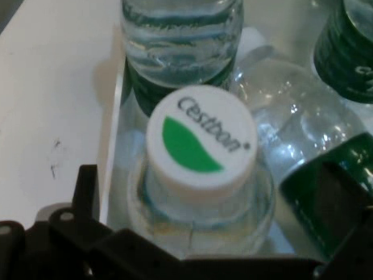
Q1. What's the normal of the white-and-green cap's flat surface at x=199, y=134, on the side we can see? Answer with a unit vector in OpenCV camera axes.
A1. [-0.02, -0.28, -0.96]

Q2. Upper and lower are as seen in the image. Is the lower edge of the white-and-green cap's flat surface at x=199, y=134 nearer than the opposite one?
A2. Yes.

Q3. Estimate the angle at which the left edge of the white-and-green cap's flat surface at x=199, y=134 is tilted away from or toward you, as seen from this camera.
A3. 0 degrees.

